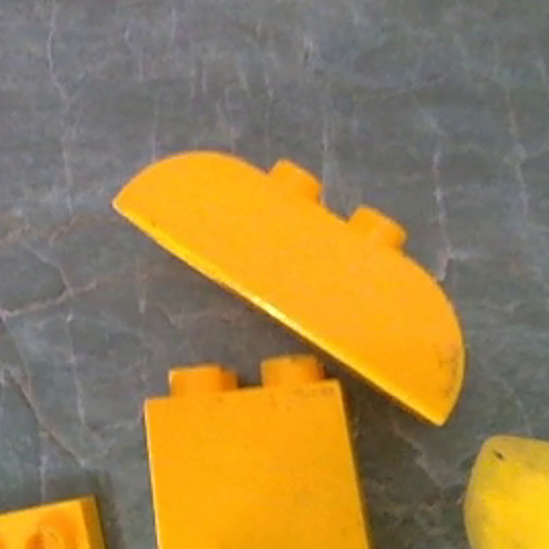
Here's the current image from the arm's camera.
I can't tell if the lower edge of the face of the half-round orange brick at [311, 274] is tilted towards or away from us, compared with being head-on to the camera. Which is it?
towards us

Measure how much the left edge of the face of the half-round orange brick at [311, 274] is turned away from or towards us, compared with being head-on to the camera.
away from us by 4°

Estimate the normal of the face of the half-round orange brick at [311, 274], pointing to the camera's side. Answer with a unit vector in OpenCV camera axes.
x=-0.11, y=-0.17, z=-0.98

